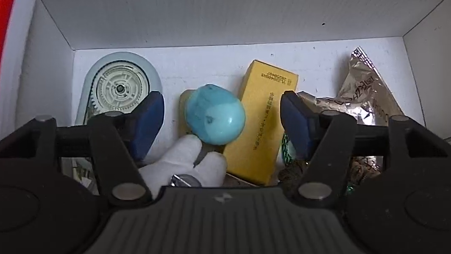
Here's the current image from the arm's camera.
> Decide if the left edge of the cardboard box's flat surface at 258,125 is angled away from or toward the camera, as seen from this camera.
toward
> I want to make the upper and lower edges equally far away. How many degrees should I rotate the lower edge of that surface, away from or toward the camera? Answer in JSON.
{"turn": "away", "degrees": 9}
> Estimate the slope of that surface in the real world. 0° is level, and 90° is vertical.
3°
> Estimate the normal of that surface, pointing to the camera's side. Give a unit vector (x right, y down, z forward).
(0.17, -0.15, -0.97)
